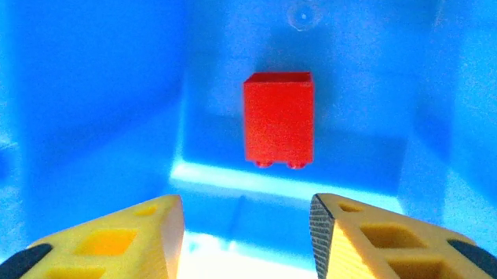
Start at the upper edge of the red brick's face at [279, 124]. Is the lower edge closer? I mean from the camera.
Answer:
no
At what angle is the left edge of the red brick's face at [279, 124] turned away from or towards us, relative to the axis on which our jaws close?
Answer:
9° away
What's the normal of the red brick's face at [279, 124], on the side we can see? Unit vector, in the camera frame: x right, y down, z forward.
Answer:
x=-0.15, y=0.34, z=-0.93
